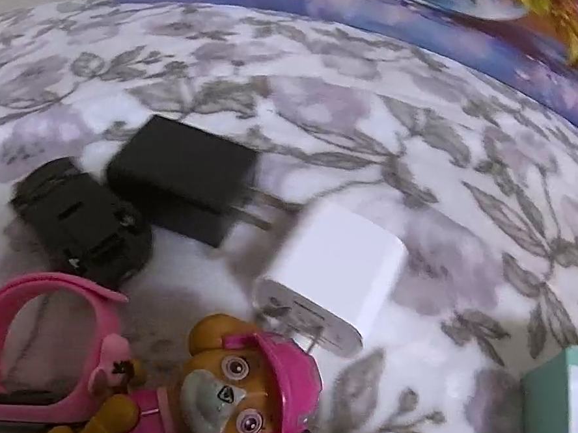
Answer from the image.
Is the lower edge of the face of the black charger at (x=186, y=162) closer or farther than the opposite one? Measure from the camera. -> closer
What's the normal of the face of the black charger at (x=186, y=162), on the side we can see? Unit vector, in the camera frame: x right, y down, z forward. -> x=0.20, y=-0.58, z=-0.79
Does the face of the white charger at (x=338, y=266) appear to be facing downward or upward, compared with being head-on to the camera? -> up
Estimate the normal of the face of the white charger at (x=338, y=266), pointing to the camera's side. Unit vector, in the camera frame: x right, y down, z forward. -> x=0.17, y=-0.61, z=-0.77
